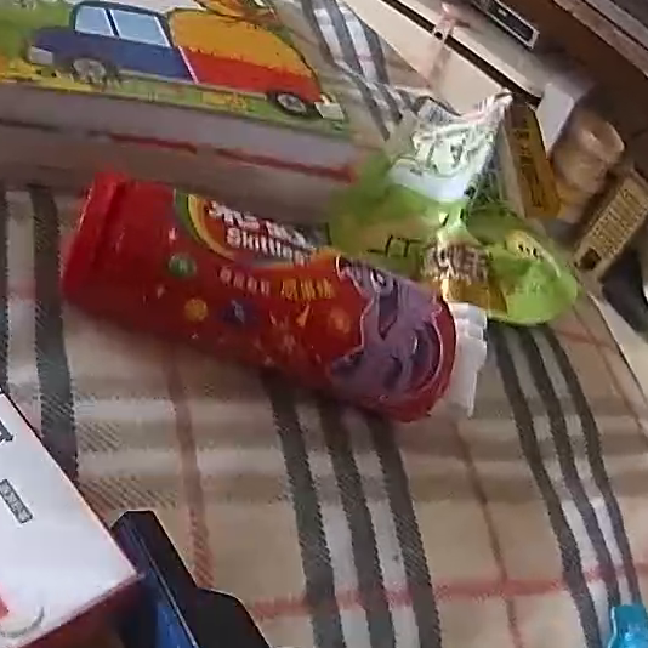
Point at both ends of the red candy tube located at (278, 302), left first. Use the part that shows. (76, 225) and (475, 386)
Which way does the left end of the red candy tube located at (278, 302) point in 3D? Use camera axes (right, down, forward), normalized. [-0.89, -0.35, -0.29]
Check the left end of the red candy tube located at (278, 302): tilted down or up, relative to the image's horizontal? up
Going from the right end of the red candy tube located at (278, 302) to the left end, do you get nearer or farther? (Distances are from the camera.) nearer
